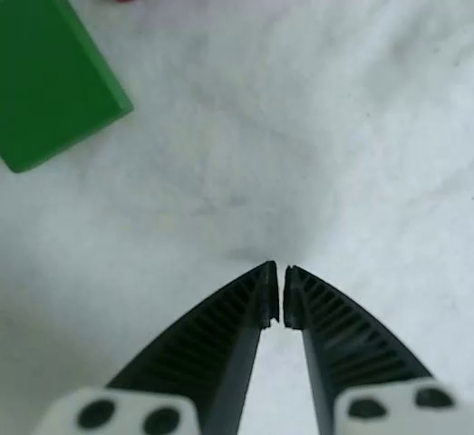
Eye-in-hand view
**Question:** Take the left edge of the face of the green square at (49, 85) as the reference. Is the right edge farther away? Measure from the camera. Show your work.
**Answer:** Normal (right, down, forward): [-0.10, 0.30, -0.95]
Result: Nope

